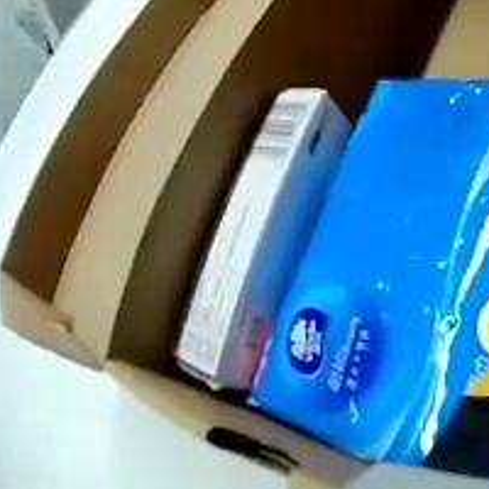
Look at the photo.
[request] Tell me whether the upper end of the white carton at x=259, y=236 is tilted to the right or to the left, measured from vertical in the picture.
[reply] Right
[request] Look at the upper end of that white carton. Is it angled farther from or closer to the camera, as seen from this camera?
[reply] Farther
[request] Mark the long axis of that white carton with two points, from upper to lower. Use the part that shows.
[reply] x=326, y=93 and x=210, y=386
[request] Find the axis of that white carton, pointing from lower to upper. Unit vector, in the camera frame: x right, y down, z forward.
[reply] (0.41, -0.89, 0.18)
